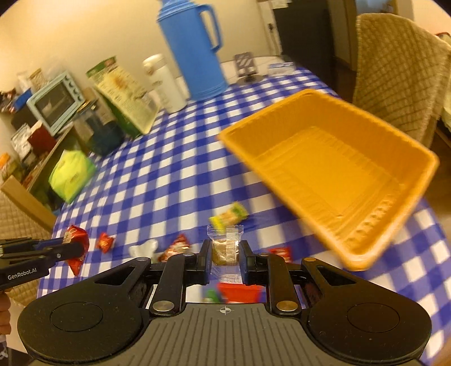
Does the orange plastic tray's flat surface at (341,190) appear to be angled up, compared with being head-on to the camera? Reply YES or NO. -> YES
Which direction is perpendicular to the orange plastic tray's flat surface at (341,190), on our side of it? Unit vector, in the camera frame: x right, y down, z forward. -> (-0.28, -0.64, -0.71)
